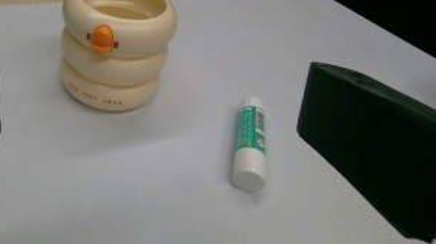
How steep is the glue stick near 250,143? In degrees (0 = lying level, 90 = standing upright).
3 deg
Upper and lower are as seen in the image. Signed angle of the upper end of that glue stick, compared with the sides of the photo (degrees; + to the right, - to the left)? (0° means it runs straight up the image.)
1
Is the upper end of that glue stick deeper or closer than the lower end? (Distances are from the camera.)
deeper
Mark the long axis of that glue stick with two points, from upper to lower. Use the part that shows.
250,98 and 249,191
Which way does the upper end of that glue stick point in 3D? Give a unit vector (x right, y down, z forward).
[0.10, -0.72, 0.69]
